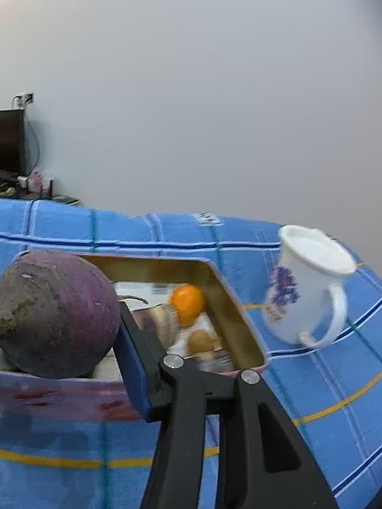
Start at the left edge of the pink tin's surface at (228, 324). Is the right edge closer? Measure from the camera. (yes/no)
yes
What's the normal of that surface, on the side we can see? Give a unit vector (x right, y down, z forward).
(-0.94, 0.03, -0.35)
